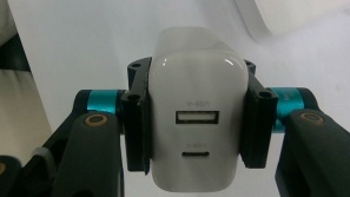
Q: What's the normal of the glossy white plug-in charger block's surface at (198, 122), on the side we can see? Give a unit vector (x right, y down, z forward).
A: [0.03, 0.36, -0.93]
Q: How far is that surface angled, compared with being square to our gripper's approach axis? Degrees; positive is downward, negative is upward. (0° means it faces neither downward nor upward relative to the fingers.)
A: 2
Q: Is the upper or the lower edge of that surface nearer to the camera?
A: upper
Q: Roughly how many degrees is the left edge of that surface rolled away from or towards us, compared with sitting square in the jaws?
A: 0 degrees
